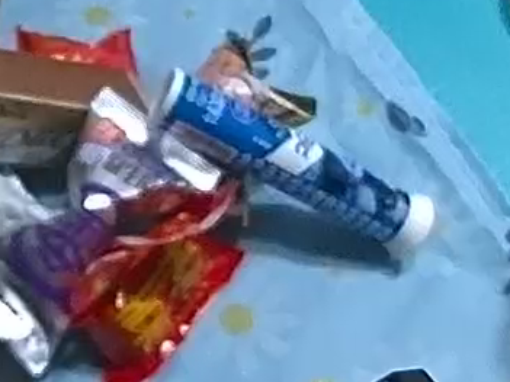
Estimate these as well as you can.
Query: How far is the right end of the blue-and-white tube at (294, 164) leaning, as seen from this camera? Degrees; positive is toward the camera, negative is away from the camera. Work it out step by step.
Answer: Ends: right (427, 237); left (160, 92)
Axis, left to right (right, down, forward): [0.84, 0.43, 0.34]
Result: -22
